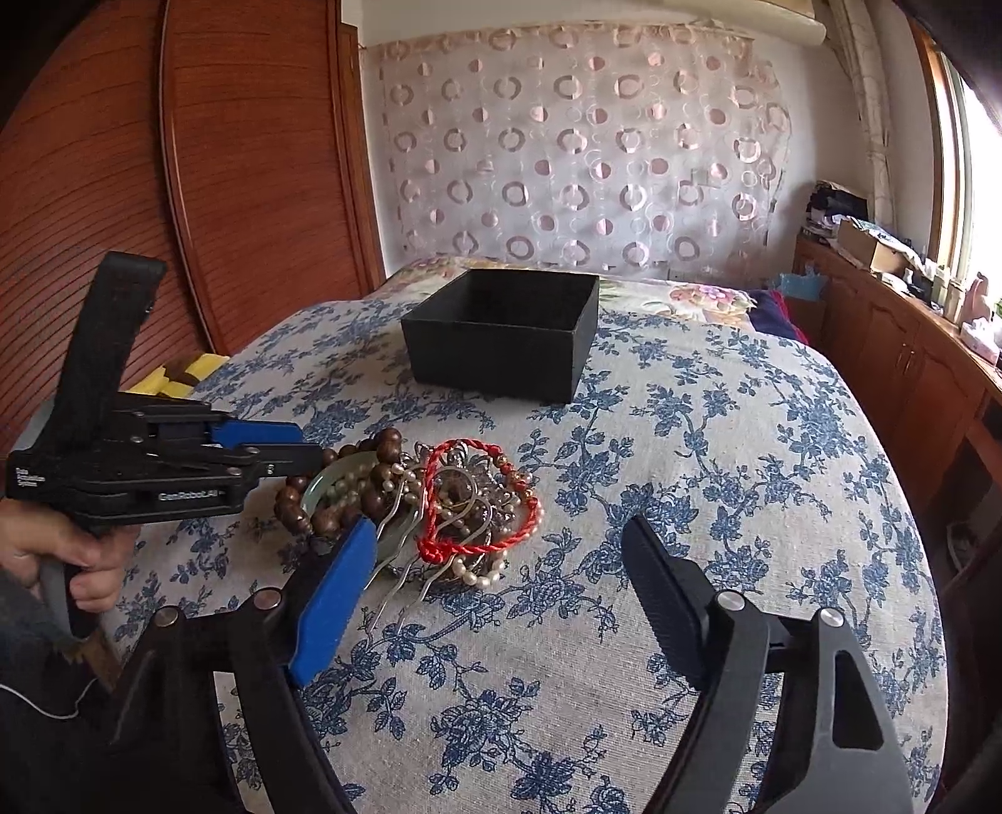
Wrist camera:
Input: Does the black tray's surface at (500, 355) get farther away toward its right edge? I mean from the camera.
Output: no
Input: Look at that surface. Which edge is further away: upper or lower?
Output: lower
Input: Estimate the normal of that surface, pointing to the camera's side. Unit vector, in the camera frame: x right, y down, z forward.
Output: x=-0.34, y=0.58, z=-0.74
